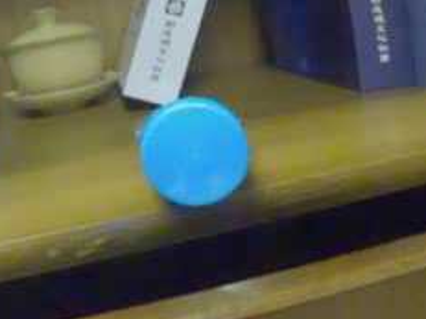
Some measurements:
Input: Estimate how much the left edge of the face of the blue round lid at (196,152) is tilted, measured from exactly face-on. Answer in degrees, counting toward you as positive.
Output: 4
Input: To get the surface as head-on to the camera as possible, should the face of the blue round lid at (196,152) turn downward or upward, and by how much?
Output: Turn it 3° up.
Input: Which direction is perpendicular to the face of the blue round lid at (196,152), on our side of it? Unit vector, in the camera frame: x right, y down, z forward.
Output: (0.10, 0.06, -0.99)
